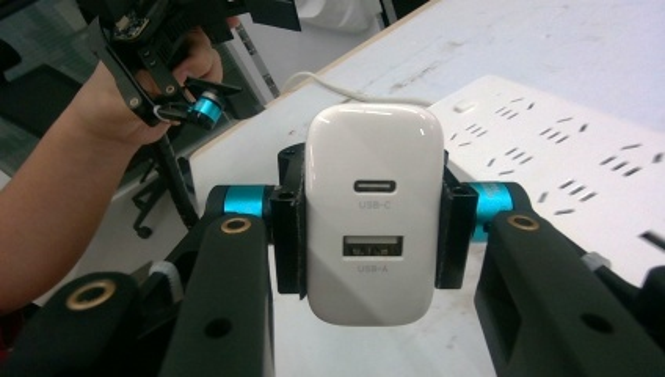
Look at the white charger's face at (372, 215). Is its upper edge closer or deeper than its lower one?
closer
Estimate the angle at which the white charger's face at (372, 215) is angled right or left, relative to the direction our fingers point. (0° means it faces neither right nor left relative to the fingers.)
3 degrees left
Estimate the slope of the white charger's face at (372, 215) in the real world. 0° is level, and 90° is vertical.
62 degrees
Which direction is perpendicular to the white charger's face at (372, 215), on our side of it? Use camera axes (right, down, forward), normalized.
x=-0.05, y=0.15, z=-0.99
